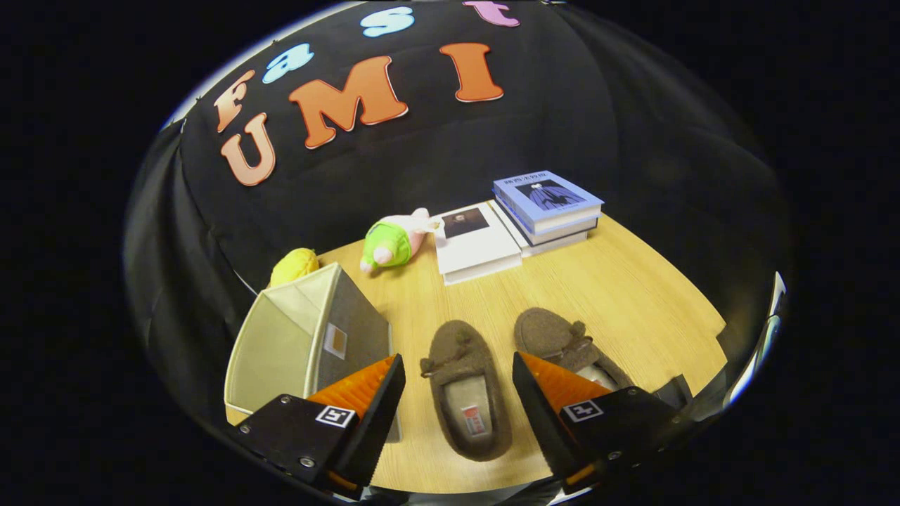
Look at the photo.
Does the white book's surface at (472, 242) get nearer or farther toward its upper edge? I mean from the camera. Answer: Farther
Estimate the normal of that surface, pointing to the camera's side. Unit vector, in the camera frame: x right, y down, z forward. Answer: x=-0.24, y=-0.78, z=-0.58
